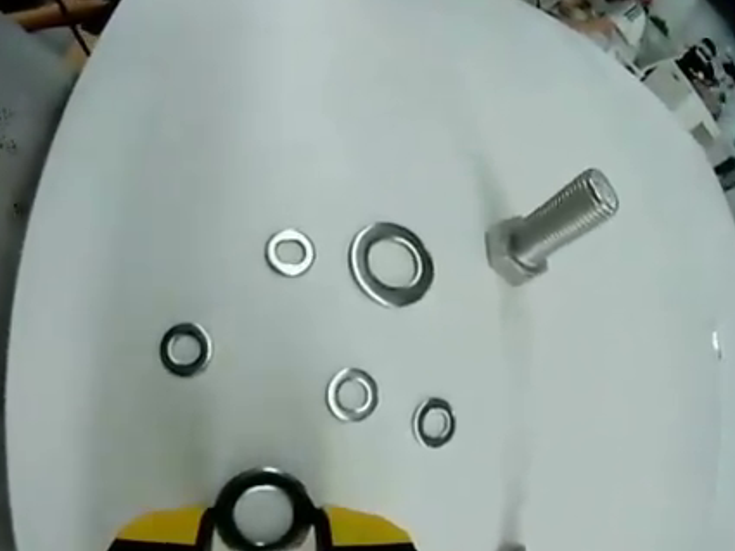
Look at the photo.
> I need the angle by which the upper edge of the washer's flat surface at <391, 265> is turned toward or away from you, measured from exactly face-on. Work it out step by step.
Normal (right, down, forward): (0.29, -0.36, -0.89)
Result: 24 degrees away from me
